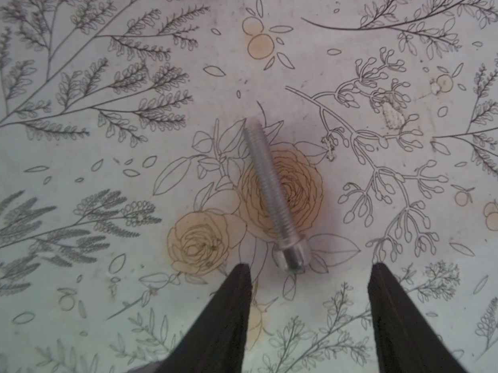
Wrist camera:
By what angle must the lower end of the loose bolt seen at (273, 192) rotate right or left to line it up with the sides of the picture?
turn it 18 deg left
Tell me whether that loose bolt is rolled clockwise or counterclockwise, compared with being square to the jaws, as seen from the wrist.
counterclockwise
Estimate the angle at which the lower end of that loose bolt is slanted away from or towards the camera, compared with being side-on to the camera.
4 deg away
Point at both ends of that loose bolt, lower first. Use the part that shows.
(300, 274) and (249, 118)
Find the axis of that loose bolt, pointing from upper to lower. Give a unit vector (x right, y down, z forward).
x=0.33, y=0.94, z=0.02
